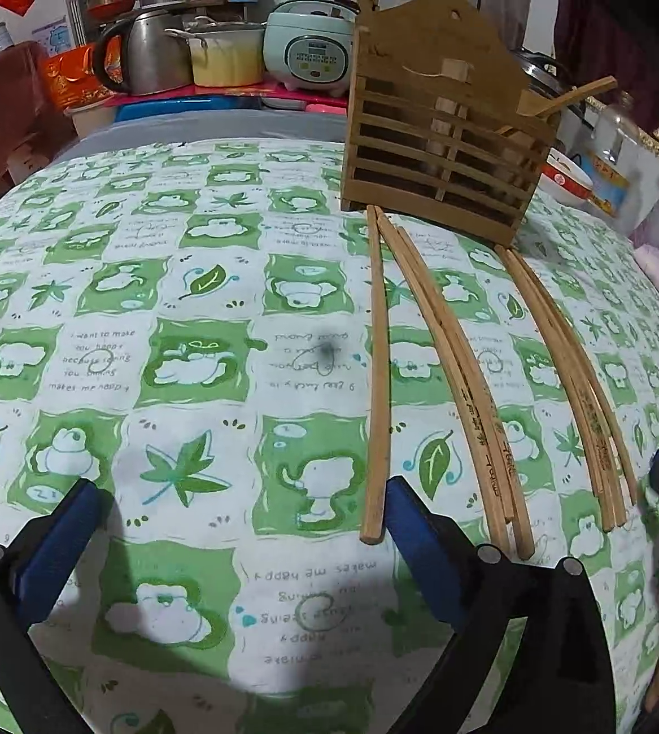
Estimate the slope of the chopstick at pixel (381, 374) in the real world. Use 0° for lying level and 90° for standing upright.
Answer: 0 degrees
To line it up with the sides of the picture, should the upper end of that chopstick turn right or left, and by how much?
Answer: 0 degrees
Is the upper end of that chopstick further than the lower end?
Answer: yep
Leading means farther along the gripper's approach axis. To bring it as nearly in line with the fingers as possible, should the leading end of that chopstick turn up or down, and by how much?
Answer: turn it down by 42 degrees
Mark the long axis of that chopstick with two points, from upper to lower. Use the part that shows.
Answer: (369, 205) and (369, 544)
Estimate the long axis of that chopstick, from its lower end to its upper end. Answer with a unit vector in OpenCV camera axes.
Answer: [0.09, -0.79, 0.61]
